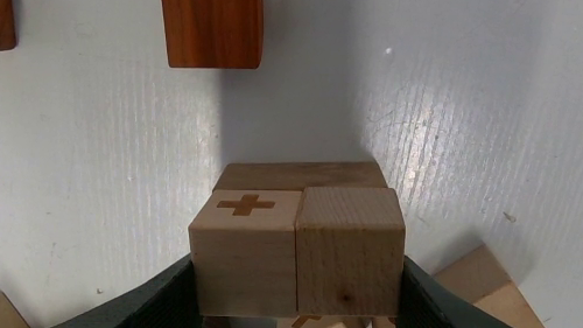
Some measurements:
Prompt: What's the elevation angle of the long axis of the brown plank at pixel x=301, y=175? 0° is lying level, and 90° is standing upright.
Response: 2°

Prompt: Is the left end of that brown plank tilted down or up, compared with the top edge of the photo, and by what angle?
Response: 1° down

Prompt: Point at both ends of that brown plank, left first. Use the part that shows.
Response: x=214, y=178 and x=386, y=173

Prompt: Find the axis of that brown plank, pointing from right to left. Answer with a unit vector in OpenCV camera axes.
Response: x=-1.00, y=0.02, z=0.01

